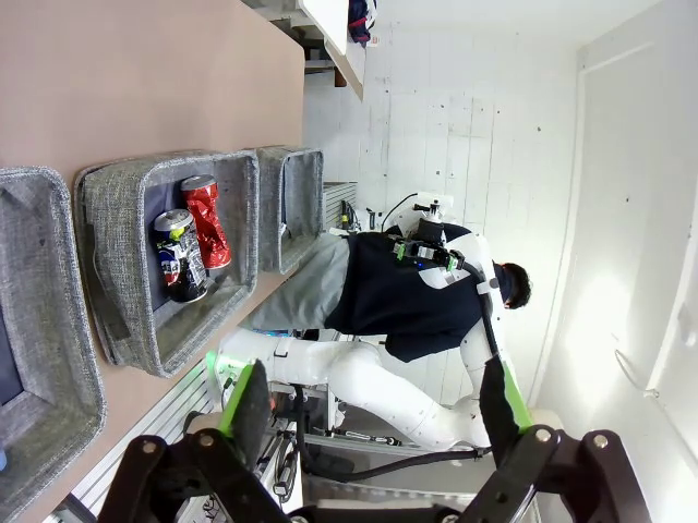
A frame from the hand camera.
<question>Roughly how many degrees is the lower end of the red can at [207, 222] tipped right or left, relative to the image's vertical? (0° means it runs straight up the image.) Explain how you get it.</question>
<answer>Ends: lower [220, 267]; upper [195, 176]
Result: 15° right</answer>
